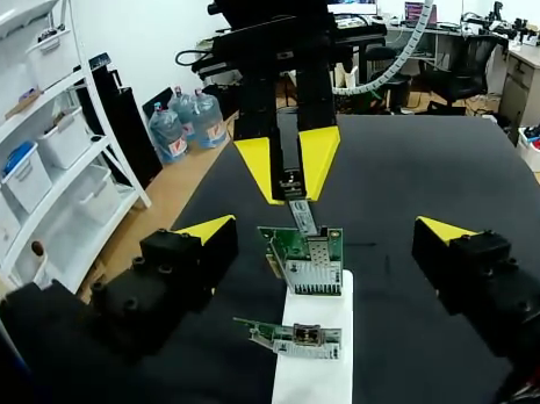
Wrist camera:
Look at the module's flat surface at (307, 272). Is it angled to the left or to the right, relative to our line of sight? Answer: Left
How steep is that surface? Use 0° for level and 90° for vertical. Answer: 86°
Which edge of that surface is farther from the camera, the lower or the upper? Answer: Lower
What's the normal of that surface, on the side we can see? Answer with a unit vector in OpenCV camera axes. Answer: [-0.20, 0.71, -0.67]
